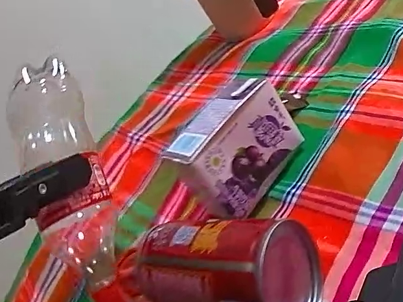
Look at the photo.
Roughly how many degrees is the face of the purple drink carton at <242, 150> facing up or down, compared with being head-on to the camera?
7° down
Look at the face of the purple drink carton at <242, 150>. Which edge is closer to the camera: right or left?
Left
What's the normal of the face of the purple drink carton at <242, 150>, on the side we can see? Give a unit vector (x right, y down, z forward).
x=0.49, y=0.10, z=-0.87
